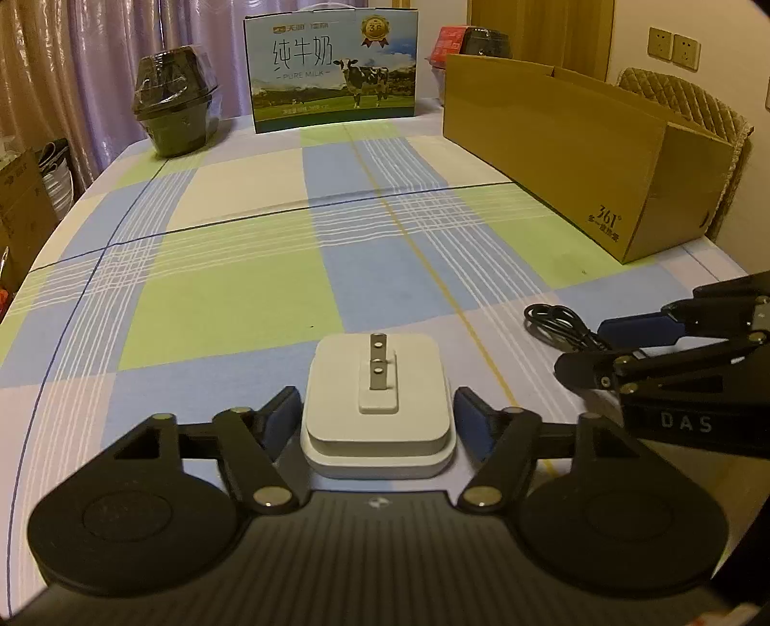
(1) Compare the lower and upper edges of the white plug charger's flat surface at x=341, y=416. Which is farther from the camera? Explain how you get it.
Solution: Normal (right, down, forward): x=0.02, y=-0.73, z=-0.68
Result: Upper.
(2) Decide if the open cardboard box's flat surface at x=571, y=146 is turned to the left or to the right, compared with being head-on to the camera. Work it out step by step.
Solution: Normal (right, down, forward): x=-0.94, y=0.27, z=-0.23
Result: Left.
